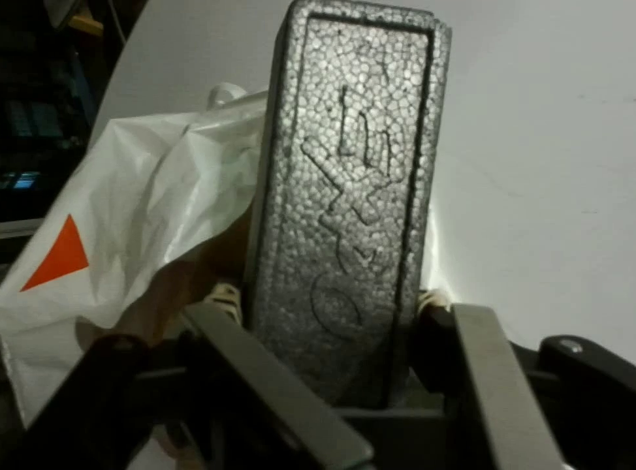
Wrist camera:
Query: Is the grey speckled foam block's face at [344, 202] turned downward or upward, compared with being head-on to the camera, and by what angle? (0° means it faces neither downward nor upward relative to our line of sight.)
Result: 0°
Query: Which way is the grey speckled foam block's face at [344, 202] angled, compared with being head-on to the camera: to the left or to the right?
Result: Right
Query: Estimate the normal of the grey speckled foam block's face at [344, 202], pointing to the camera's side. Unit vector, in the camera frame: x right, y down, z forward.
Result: [0.23, 0.06, -0.97]
